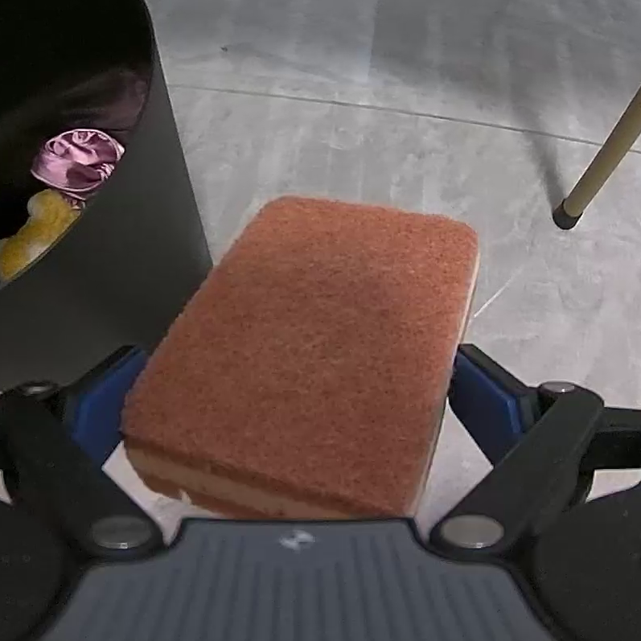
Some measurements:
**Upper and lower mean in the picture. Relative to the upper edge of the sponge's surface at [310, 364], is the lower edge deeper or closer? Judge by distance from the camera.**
closer

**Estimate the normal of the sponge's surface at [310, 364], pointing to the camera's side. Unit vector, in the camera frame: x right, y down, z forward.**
x=-0.04, y=-0.70, z=-0.72

